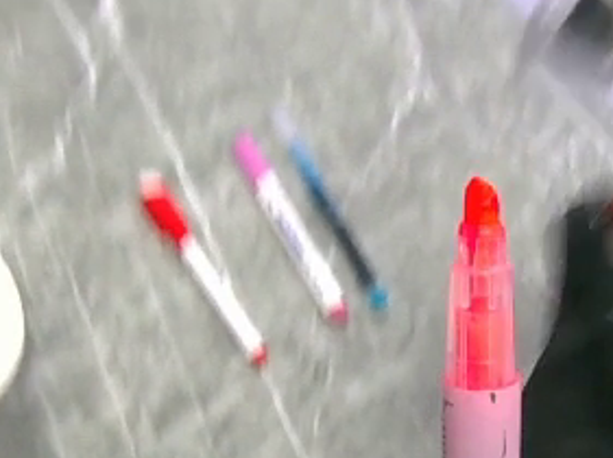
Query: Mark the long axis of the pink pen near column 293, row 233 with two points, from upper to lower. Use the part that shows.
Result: column 237, row 135 and column 345, row 322
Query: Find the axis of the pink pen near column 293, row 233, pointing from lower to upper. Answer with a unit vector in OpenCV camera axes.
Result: x=-0.44, y=-0.78, z=0.45
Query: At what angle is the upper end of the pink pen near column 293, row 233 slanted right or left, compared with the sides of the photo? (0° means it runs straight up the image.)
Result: left by 30°
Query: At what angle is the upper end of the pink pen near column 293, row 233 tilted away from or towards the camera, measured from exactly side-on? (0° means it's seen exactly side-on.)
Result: away by 27°
